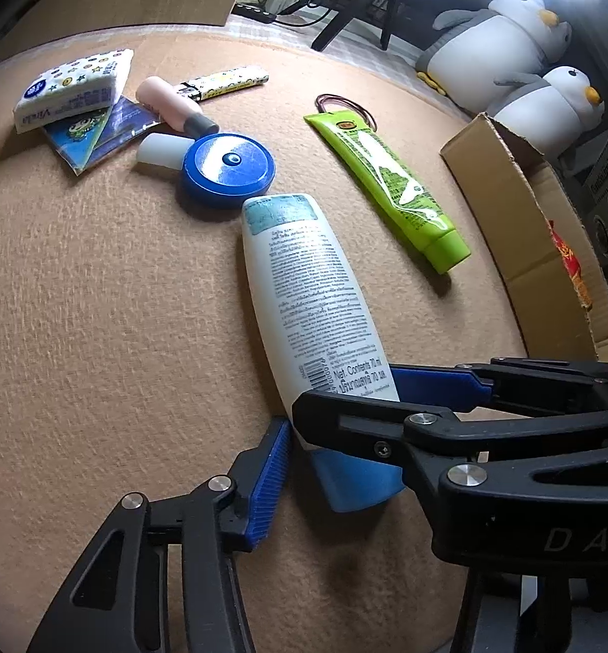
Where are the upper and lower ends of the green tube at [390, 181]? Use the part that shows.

[320, 103] and [453, 266]

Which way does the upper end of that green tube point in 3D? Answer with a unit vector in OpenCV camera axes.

(-0.52, -0.84, 0.16)

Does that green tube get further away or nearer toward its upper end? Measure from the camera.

Further away

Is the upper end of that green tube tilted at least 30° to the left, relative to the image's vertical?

Yes

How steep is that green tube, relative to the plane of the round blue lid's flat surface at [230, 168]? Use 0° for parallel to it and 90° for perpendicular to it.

7°

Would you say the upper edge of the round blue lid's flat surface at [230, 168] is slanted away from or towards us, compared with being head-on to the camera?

Away

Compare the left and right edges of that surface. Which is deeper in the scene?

Right

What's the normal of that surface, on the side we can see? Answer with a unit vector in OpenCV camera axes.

(0.37, -0.26, -0.89)

